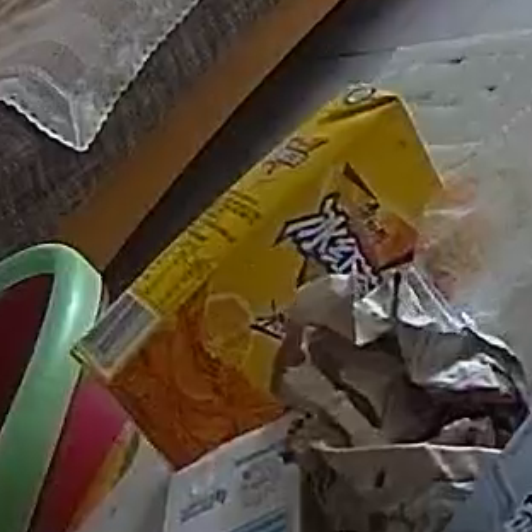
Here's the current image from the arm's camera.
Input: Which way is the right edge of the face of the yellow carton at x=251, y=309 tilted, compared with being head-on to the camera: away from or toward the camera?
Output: Away
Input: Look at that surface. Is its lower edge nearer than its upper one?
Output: No
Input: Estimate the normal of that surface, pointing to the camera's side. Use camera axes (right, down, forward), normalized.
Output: x=0.44, y=0.22, z=-0.87
